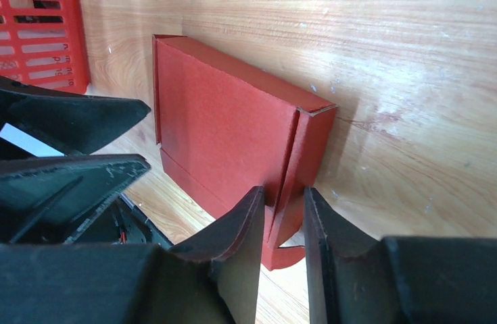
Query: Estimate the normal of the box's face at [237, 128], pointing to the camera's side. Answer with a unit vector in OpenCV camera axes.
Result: x=-0.74, y=0.28, z=-0.61
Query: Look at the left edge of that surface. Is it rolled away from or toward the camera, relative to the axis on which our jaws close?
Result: Away
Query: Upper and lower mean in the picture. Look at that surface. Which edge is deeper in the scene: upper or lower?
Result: Lower
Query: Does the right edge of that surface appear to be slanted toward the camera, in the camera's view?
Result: Yes
